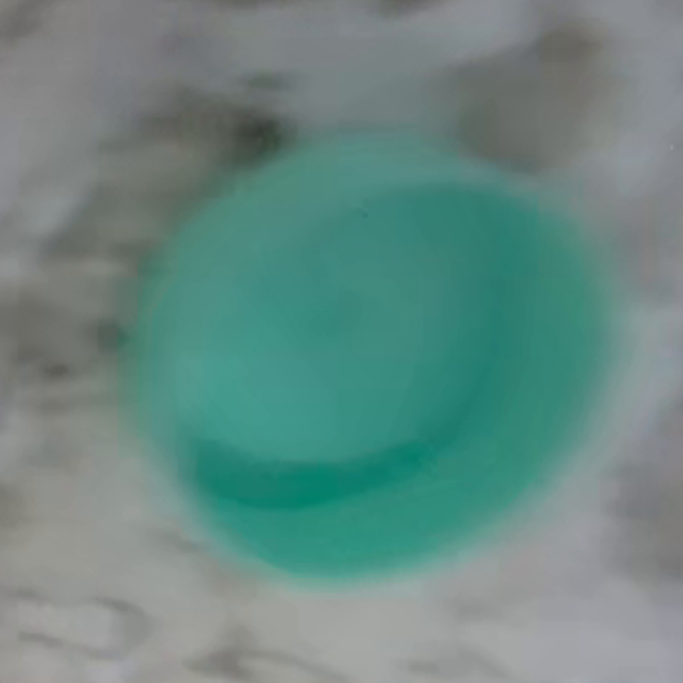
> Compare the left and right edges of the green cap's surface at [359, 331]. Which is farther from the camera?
Right
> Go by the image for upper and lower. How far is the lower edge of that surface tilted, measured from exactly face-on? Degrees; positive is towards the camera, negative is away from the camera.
-30
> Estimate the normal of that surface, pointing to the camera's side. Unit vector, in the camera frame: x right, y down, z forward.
x=0.46, y=0.45, z=-0.77
